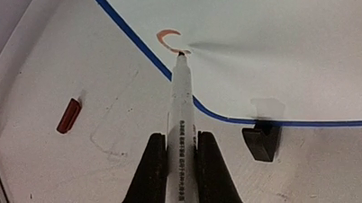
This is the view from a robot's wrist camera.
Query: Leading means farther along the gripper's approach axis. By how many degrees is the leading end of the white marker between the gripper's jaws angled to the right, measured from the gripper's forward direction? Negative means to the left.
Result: 0
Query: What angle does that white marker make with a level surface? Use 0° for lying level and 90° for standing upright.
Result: 26°.
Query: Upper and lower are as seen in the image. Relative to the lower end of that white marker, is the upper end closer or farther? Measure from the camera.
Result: Farther.
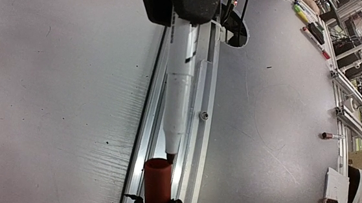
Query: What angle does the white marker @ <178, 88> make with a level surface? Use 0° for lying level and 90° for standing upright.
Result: 27°.
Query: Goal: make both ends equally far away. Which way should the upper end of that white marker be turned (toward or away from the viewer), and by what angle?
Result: Turn it away from the viewer by 7°.
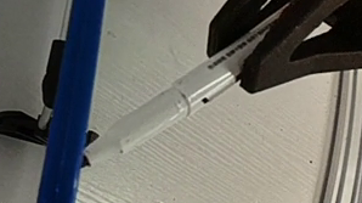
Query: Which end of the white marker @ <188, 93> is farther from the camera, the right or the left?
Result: Right.
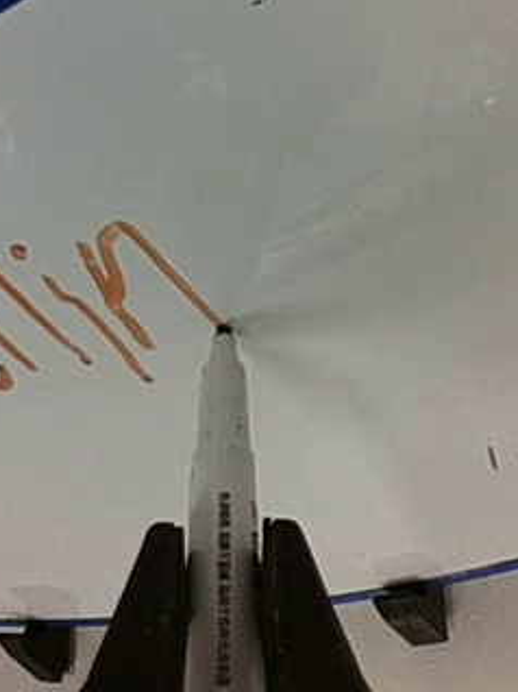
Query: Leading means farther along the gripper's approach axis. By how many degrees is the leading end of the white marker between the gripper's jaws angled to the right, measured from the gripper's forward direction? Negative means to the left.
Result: 0
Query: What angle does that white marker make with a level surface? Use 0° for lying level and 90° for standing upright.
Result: 34°.
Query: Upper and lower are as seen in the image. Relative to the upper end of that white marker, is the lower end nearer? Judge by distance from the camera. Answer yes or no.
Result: Yes.
